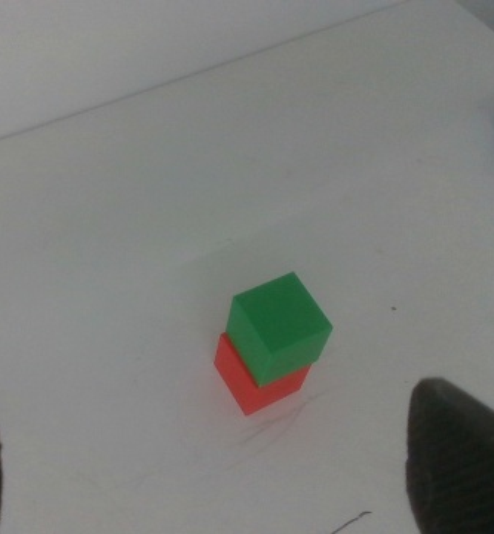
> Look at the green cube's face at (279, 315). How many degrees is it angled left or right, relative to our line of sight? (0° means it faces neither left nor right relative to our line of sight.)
11 degrees right
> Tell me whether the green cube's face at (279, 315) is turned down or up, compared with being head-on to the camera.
Up
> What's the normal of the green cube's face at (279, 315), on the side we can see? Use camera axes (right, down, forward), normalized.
(0.13, -0.45, -0.88)
